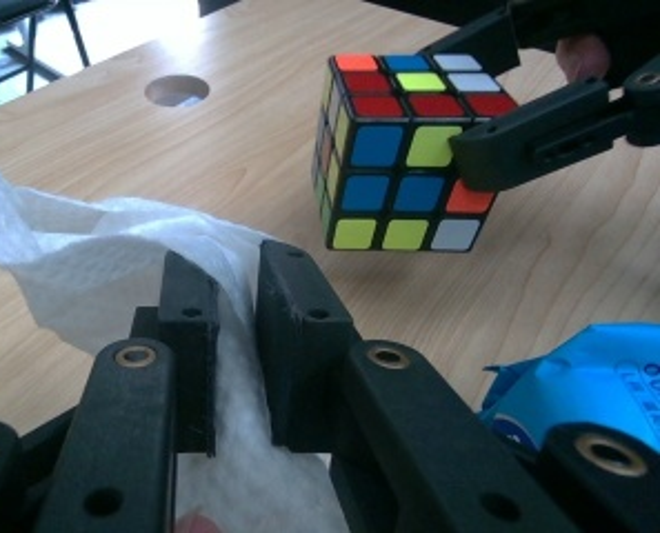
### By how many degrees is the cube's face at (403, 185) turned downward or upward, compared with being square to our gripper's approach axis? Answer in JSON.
{"direction": "down", "degrees": 27}

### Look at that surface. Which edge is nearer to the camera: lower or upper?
the upper edge

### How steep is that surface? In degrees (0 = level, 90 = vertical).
86°

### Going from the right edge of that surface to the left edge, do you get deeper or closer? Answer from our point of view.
closer

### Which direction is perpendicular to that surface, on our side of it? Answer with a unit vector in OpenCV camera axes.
[0.12, 0.69, -0.71]

